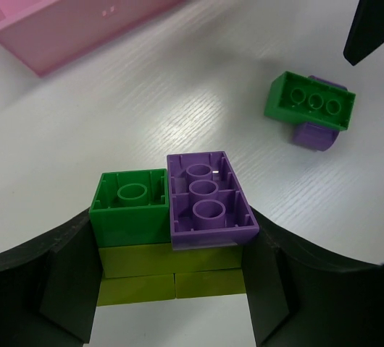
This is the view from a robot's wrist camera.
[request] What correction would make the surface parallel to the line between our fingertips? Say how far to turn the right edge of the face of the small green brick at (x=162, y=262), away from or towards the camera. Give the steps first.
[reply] Normal (right, down, forward): x=0.05, y=0.48, z=-0.87
Line between the fingertips: x=1.00, y=-0.01, z=0.02
Result: turn it towards the camera by 2 degrees
